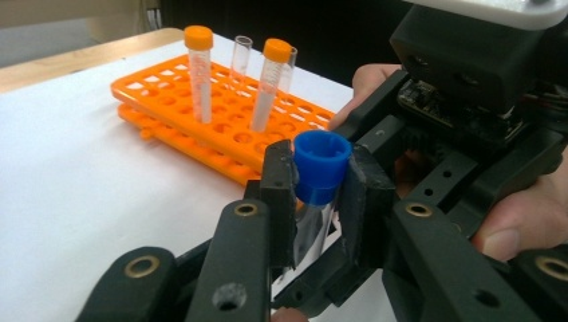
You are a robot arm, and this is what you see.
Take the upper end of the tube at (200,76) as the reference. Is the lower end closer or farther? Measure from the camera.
Farther.
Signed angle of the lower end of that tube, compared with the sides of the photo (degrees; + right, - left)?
3
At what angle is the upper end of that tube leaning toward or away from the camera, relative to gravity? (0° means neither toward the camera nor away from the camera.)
3 degrees toward.
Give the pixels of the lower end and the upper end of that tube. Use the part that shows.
(203,122) and (198,25)
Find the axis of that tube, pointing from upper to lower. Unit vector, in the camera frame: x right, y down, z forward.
(-0.15, 0.70, 0.70)
